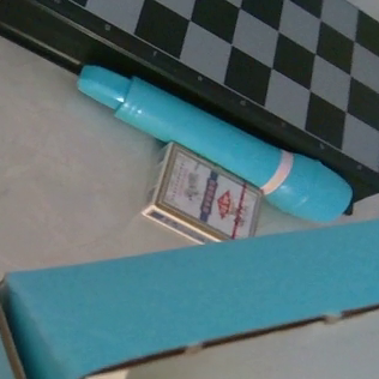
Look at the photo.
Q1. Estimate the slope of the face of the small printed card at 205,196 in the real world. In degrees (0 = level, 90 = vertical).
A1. 0°

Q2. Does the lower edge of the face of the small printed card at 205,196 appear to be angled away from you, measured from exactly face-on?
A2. No

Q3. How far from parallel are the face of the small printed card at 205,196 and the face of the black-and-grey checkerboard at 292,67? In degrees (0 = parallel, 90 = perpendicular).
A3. 1°

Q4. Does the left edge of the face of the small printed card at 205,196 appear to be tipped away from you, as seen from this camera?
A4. No

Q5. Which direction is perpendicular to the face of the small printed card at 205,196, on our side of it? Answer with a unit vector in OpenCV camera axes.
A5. [0.56, -0.39, -0.73]

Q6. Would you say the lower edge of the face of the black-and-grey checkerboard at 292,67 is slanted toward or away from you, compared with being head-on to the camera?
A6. Toward

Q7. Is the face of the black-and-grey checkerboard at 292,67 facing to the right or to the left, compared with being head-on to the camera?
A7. Right

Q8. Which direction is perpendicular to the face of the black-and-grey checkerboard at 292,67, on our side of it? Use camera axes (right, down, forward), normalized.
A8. [0.57, -0.38, -0.73]

